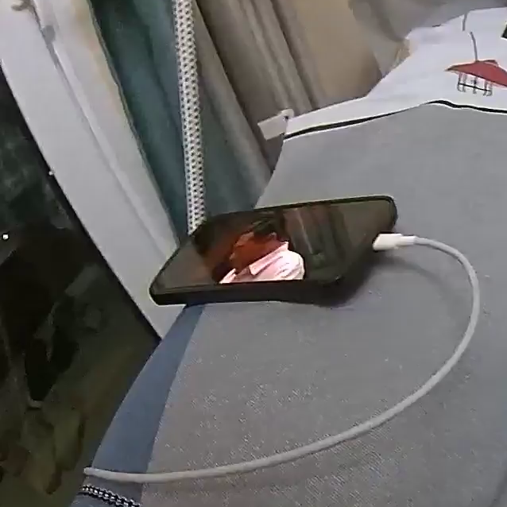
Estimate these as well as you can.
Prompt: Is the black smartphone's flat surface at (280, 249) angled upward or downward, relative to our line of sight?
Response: Up

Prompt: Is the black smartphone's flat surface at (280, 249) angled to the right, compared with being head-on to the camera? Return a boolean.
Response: False

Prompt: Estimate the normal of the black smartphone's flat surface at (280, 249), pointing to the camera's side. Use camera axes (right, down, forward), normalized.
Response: (-0.44, -0.77, -0.47)

